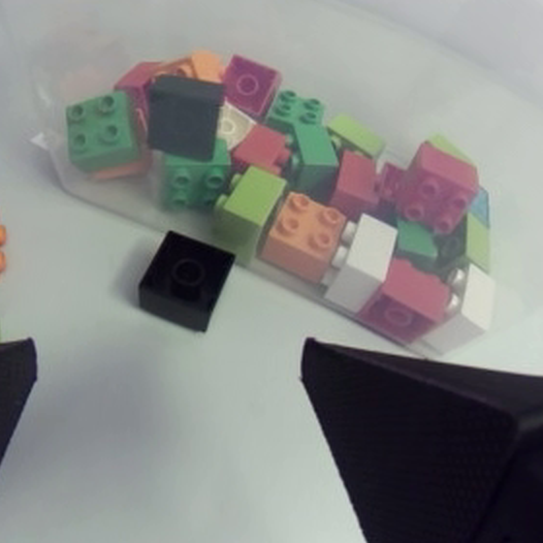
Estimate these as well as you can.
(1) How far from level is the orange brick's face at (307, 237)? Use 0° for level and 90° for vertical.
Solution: 86 deg.
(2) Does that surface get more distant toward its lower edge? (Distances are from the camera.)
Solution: Yes.
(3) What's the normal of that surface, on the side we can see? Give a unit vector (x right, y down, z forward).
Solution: x=-0.36, y=0.78, z=-0.52
